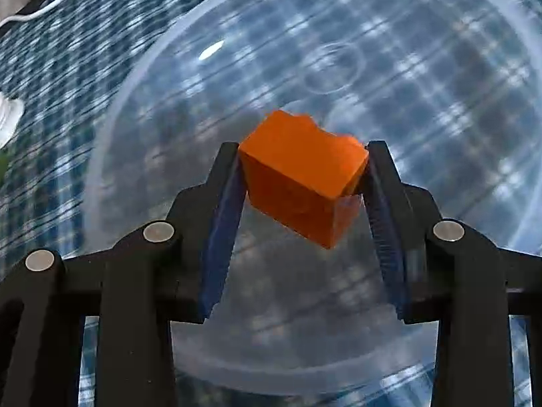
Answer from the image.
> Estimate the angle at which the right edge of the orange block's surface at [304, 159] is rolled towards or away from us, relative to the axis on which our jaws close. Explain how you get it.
Normal (right, down, forward): x=-0.08, y=-0.47, z=-0.88
Line between the fingertips: x=1.00, y=0.02, z=-0.08
Result: 1° towards.
